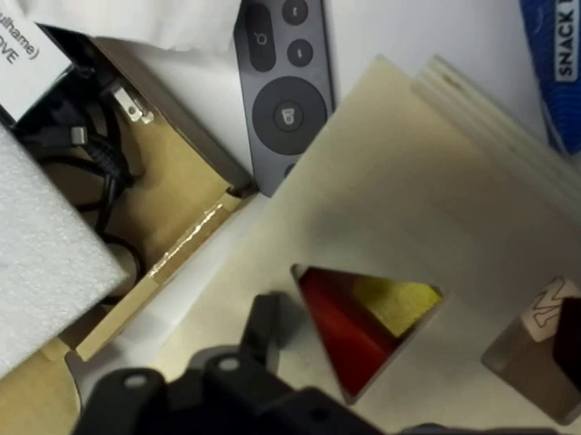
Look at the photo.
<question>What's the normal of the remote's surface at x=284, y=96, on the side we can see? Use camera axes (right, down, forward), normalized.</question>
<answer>x=-0.12, y=0.21, z=-0.97</answer>
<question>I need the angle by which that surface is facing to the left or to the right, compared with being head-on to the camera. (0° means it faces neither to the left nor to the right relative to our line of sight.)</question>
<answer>left by 7°</answer>
